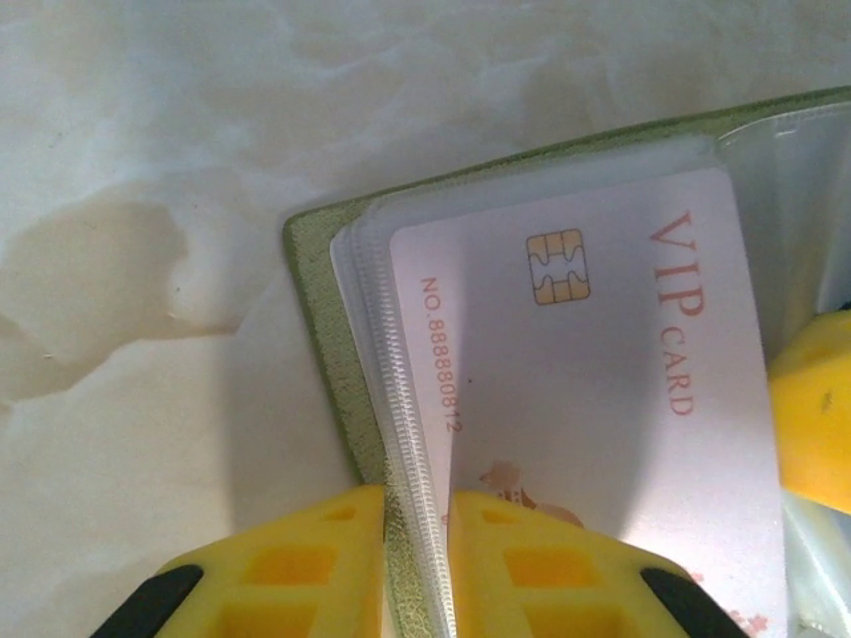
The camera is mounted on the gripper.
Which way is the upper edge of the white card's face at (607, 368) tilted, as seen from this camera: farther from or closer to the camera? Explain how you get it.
Normal (right, down, forward): x=-0.06, y=0.11, z=-0.99
Result: Closer
